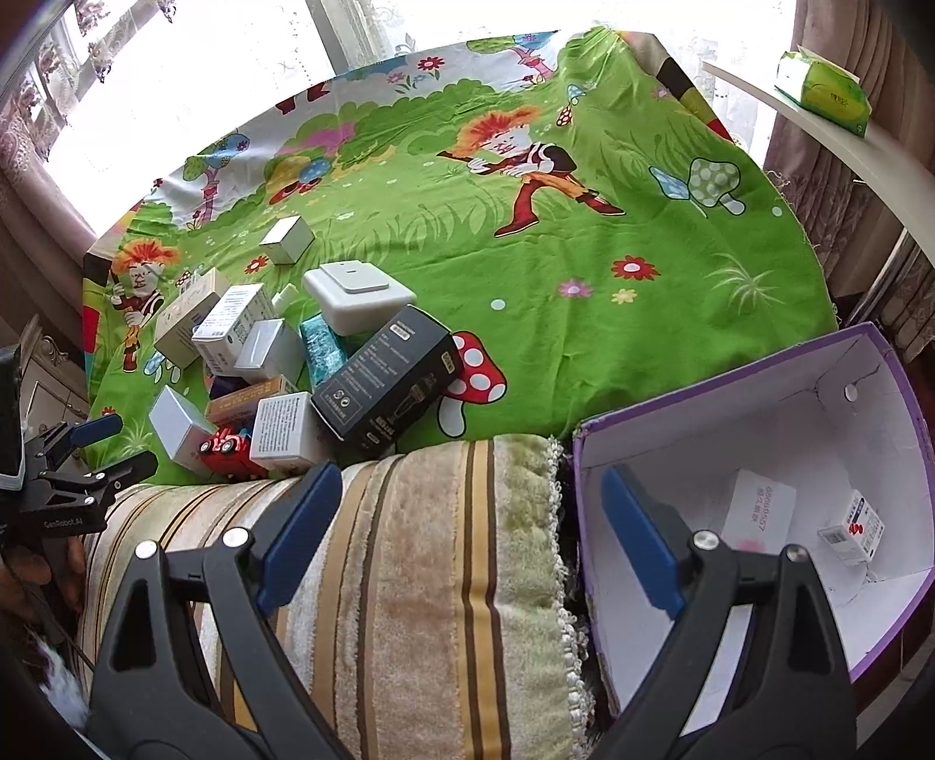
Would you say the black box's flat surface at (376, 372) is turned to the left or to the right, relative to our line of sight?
Left
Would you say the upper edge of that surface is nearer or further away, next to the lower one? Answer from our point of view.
Further away
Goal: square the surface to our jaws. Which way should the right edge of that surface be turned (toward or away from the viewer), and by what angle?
Turn it away from the viewer by 11°
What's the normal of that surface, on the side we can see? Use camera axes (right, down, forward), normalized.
(-0.20, -0.48, -0.85)
